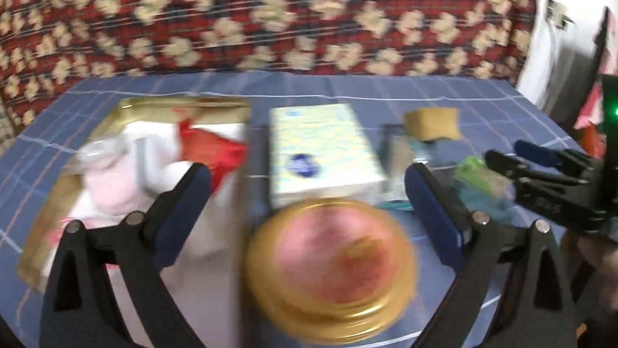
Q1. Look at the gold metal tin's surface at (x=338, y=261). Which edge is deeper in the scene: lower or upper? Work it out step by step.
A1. Normal (right, down, forward): (0.05, -0.70, -0.72)
Result: upper

